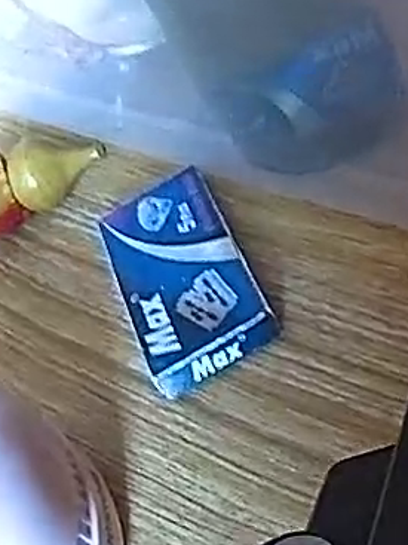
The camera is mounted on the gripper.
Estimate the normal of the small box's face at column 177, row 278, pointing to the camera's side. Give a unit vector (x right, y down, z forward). (-0.39, -0.57, -0.72)
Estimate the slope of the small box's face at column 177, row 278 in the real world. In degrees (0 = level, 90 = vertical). 3°
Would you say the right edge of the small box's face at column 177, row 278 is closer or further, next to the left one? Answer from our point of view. Closer
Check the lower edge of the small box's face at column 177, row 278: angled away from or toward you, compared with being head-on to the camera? Toward
